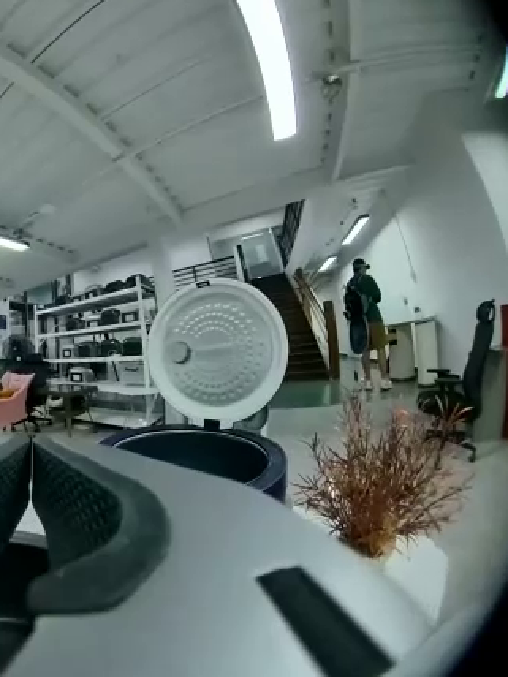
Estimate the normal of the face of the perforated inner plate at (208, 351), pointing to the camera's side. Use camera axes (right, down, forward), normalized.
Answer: x=-0.11, y=-0.05, z=-0.99
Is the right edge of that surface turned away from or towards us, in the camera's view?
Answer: towards
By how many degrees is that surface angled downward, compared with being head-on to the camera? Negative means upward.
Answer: -1
